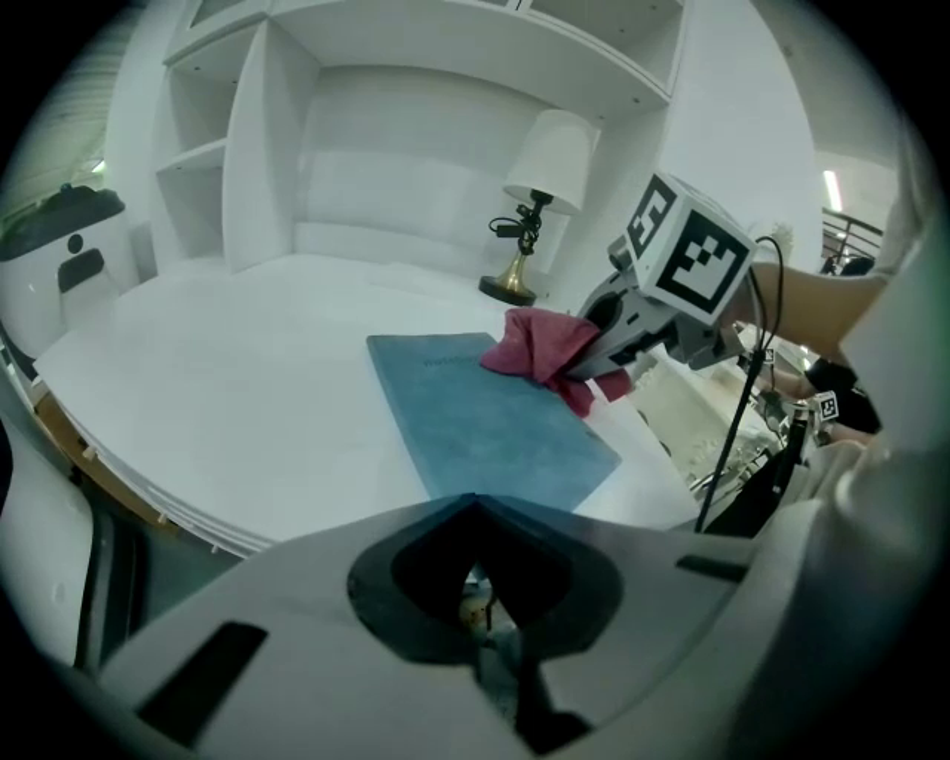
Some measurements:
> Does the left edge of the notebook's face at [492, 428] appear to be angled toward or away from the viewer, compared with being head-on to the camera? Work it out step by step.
Normal (right, down, forward): [0.26, -0.77, -0.58]
Result: Toward.
